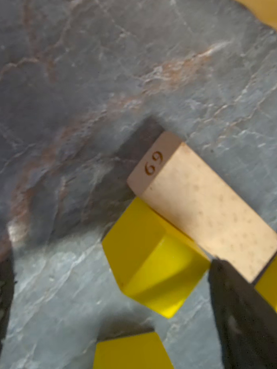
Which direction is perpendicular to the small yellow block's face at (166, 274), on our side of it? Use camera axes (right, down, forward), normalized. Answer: x=0.37, y=0.41, z=-0.84
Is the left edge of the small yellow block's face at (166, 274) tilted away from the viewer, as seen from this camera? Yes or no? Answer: No.
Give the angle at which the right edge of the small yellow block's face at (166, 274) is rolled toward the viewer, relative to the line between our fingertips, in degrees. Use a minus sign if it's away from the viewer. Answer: -15
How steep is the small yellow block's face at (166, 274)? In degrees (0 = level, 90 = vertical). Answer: 2°.
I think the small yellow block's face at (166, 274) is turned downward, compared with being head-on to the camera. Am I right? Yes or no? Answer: Yes.
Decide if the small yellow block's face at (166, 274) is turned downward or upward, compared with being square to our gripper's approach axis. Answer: Upward.
